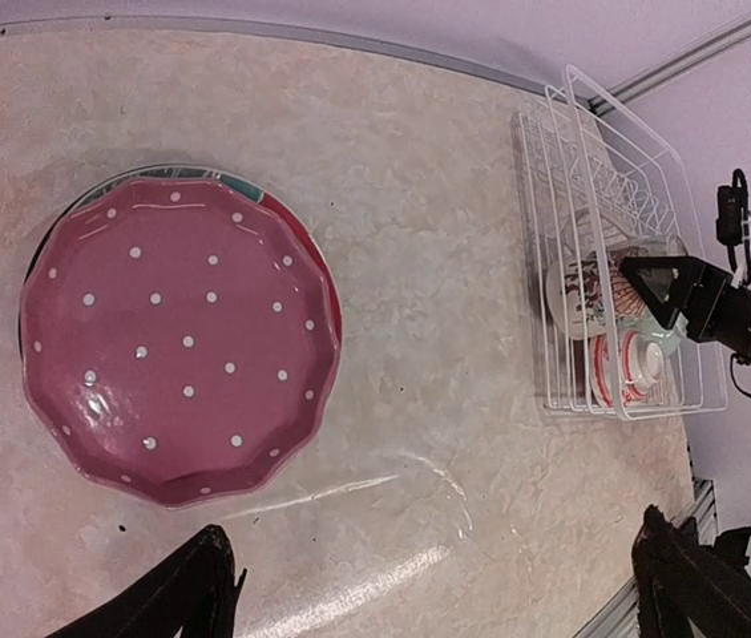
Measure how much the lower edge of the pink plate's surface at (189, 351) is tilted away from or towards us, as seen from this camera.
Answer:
Towards by 11°.
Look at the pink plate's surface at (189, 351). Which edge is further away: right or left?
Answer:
Right.
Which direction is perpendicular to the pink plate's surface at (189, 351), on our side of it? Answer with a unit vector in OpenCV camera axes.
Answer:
[0.53, -0.24, -0.82]
